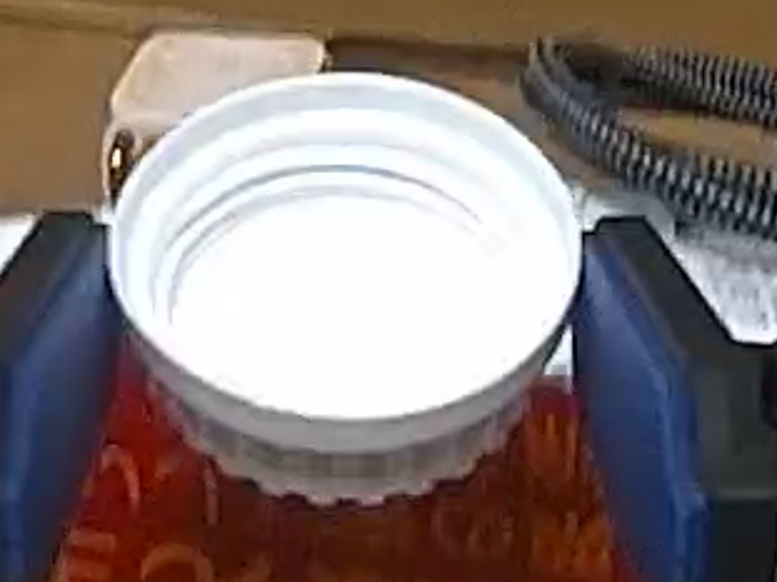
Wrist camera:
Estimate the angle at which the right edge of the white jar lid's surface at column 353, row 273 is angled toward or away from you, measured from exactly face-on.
2° away

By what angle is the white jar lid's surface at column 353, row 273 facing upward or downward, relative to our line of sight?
38° up

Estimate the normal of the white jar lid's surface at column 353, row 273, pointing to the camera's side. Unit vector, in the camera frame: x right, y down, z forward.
x=0.04, y=-0.61, z=-0.79

